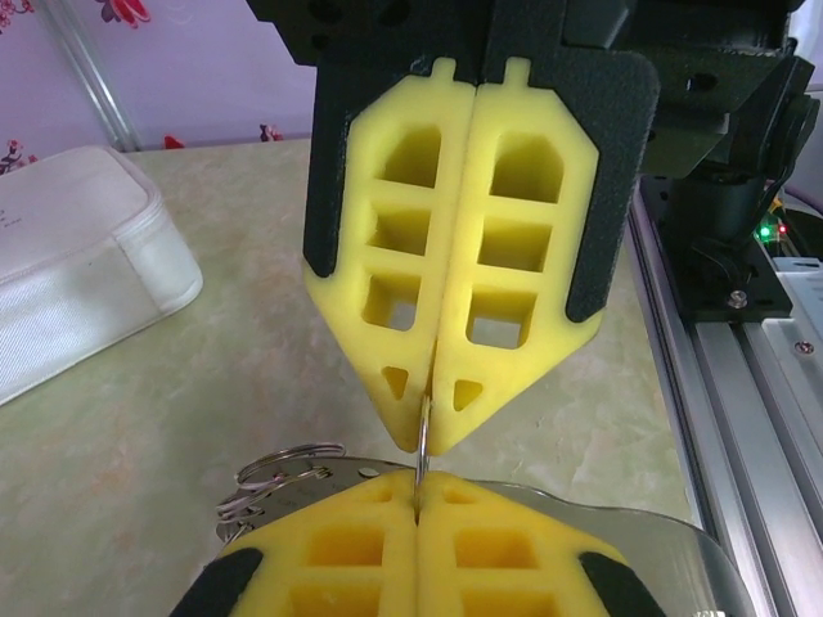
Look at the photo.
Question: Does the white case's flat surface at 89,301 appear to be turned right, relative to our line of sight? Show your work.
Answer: Normal (right, down, forward): (0.64, 0.43, -0.64)
Result: yes

